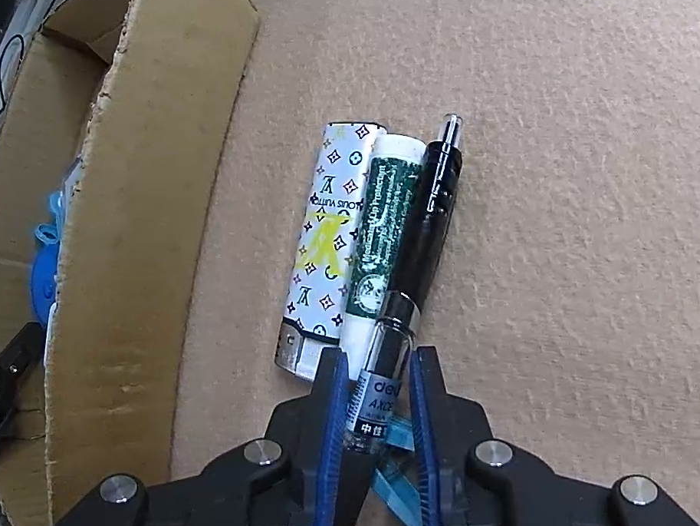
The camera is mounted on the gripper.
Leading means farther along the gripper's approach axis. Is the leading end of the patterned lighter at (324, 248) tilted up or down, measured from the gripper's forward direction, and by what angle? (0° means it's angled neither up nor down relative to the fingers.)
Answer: Up by 70°.
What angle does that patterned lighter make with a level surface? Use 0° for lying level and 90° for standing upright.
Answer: 0°.
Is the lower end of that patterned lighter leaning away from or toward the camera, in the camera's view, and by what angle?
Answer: Toward by 3°.
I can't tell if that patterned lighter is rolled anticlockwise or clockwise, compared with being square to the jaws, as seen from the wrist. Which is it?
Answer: Clockwise.
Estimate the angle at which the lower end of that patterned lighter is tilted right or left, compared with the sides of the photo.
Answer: Left by 11°.
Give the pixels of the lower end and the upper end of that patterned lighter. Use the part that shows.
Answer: (300, 378) and (352, 117)
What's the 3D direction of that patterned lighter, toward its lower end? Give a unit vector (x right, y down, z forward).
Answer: x=-0.19, y=0.98, z=-0.03
